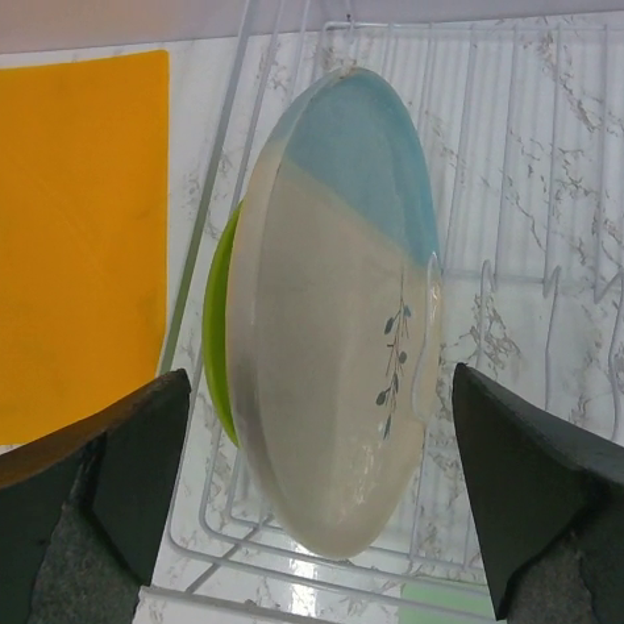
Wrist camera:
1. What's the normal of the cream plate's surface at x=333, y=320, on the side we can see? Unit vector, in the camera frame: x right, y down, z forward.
(0.89, 0.04, -0.46)
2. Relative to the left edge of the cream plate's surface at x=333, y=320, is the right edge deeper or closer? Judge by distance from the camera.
Deeper
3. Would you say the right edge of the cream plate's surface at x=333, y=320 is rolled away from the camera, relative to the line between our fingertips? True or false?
True
